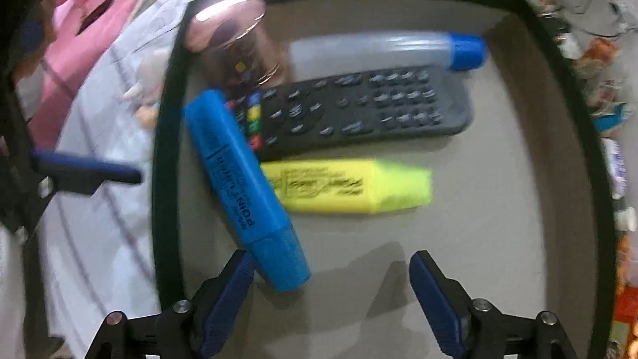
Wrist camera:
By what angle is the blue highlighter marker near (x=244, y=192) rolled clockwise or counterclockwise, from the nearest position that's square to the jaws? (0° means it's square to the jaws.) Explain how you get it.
Ends: upper (x=200, y=92); lower (x=297, y=288)
Axis, lower to upper (right, down, forward): (-0.47, -0.88, 0.03)
Fingers: (0.04, -0.22, 0.97)
Result: CCW by 29 deg
